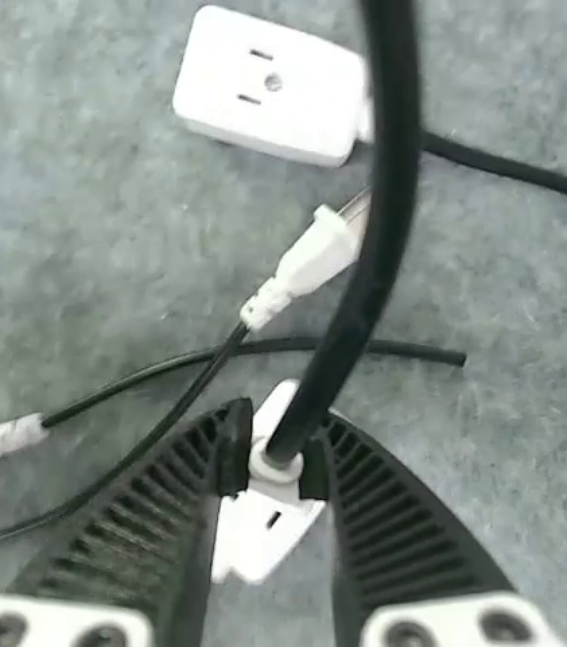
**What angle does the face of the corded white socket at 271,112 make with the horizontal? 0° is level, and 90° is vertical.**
7 deg

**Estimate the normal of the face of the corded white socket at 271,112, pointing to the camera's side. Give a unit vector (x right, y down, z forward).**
[-0.04, 0.06, -1.00]

